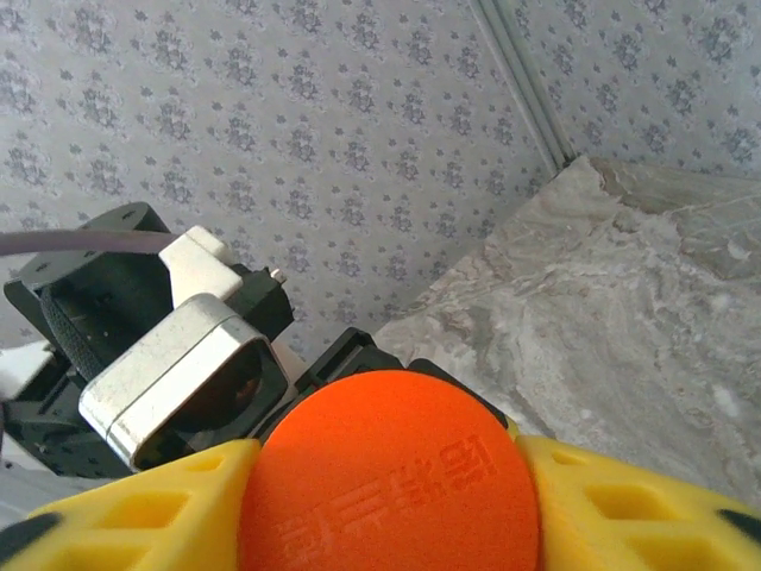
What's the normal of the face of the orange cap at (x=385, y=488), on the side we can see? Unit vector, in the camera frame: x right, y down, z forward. [-0.08, -0.46, -0.88]
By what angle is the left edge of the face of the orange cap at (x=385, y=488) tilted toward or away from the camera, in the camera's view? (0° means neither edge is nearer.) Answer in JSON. {"direction": "away", "degrees": 4}
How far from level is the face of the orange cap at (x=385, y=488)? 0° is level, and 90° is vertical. 39°.
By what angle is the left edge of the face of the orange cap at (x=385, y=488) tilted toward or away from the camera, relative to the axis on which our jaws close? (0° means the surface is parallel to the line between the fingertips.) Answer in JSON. {"direction": "away", "degrees": 4}
